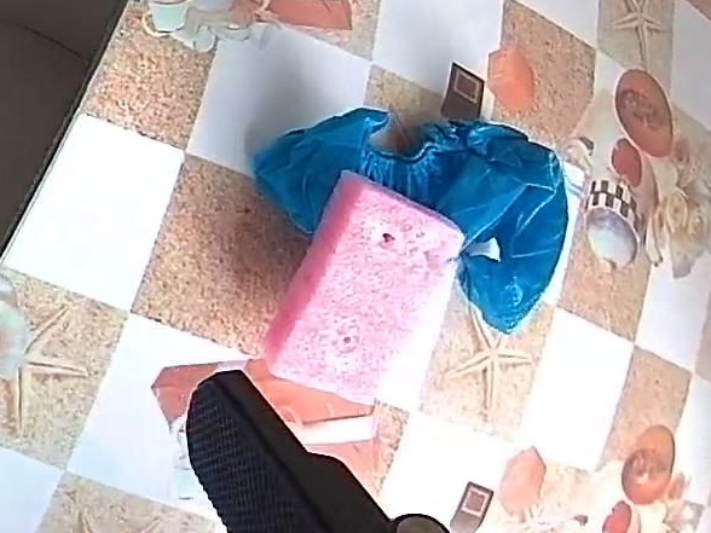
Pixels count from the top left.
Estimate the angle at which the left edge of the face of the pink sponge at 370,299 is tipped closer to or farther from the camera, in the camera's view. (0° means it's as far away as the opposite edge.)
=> Closer by 23 degrees.
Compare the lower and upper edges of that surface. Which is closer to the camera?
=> Upper.
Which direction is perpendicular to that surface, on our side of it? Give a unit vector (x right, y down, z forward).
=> (0.33, 0.41, -0.85)
